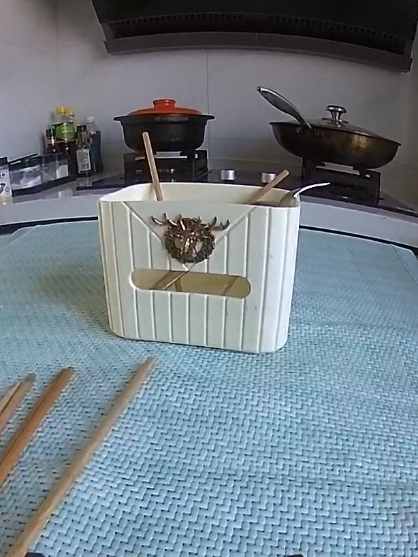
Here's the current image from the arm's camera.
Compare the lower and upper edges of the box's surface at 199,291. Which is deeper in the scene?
Lower.
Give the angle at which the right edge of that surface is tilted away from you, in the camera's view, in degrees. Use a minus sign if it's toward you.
-13
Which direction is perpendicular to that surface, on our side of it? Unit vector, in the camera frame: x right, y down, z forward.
x=-0.18, y=0.34, z=-0.92
